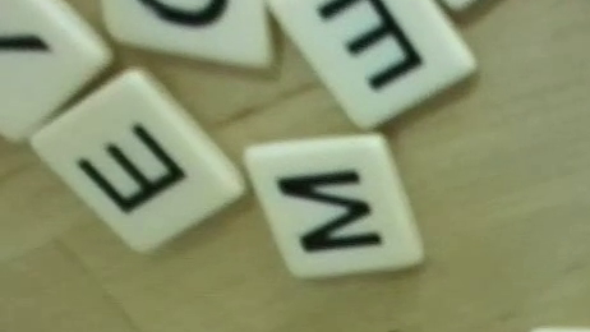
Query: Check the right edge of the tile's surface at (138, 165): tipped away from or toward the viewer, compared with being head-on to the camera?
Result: toward
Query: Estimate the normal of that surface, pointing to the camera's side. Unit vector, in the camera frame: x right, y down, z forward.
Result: x=-0.34, y=0.27, z=-0.90
